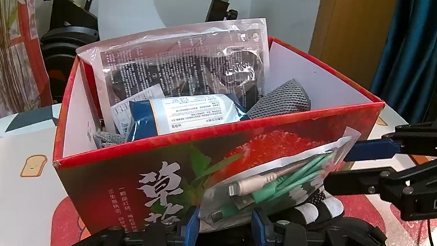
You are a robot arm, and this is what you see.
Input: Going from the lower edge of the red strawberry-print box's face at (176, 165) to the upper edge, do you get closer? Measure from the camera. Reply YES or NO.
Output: YES
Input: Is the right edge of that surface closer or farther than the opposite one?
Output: farther
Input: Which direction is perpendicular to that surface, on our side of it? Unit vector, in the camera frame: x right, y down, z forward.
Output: x=0.41, y=0.53, z=-0.75
